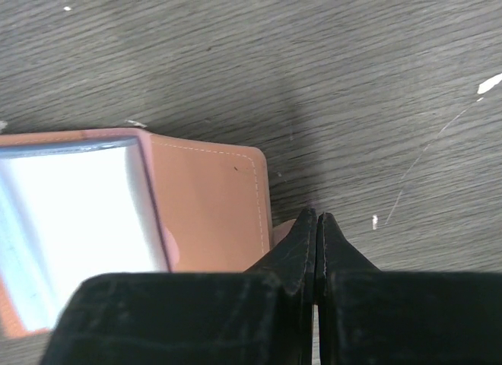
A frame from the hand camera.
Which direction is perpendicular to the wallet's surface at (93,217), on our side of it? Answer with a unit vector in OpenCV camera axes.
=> [-0.11, 0.32, -0.94]
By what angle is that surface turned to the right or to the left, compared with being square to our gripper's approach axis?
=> 7° to the right.
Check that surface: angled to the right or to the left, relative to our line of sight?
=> To the left.
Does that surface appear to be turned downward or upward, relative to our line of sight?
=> Downward.
